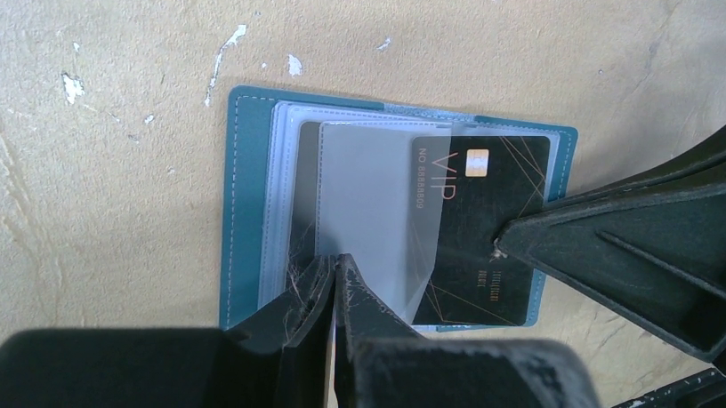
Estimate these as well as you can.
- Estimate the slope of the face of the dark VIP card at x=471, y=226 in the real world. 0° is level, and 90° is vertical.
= 3 deg
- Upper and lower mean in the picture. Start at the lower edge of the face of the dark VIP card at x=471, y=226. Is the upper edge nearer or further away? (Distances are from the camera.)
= nearer
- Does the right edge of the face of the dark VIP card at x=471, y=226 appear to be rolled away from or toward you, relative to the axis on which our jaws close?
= away
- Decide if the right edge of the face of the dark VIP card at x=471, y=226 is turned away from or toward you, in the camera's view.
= away
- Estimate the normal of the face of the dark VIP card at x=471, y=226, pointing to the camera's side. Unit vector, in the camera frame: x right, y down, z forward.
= [0.31, 0.23, -0.92]
